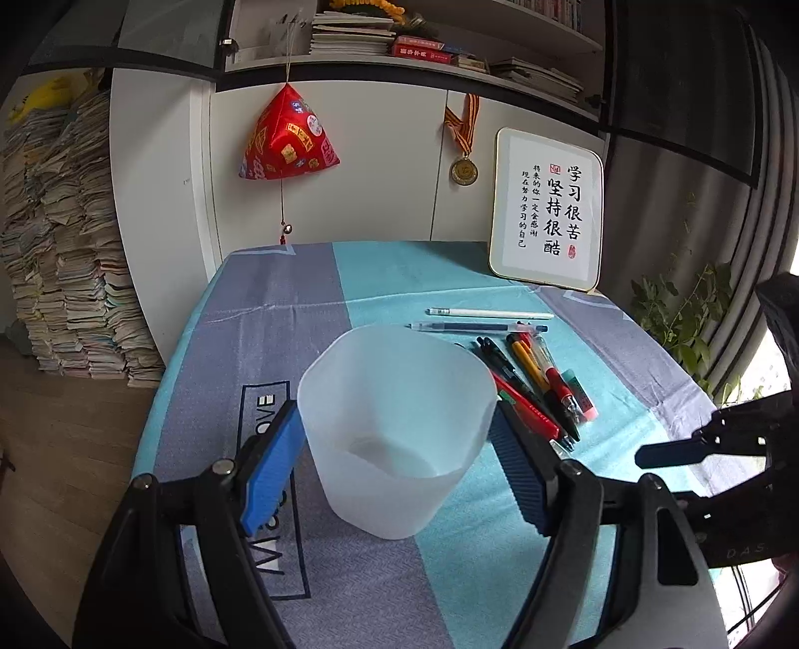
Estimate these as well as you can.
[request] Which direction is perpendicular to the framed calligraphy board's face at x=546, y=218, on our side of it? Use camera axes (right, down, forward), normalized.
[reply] x=-0.04, y=0.16, z=-0.99
